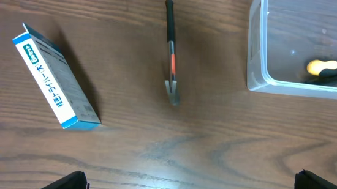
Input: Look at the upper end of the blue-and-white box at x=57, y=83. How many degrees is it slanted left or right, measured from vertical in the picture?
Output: 31 deg left
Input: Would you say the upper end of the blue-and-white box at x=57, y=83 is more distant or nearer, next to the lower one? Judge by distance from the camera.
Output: more distant
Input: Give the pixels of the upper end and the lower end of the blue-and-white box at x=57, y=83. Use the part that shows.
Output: x=20, y=24 and x=86, y=131
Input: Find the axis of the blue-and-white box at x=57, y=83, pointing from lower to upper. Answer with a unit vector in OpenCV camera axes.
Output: [-0.51, -0.85, 0.14]
